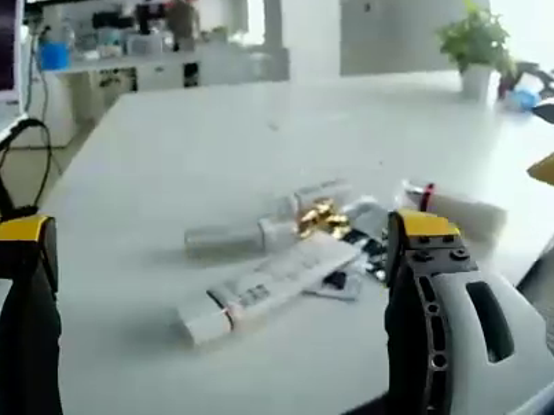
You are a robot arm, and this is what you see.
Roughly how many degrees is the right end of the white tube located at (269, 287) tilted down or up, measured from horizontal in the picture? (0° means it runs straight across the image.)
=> 29 degrees up
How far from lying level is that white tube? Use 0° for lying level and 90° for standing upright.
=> 4 degrees
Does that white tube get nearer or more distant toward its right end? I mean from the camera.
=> More distant
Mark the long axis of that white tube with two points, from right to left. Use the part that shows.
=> (347, 235) and (184, 326)
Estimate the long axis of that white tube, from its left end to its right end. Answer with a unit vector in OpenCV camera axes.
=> (0.72, -0.31, 0.62)
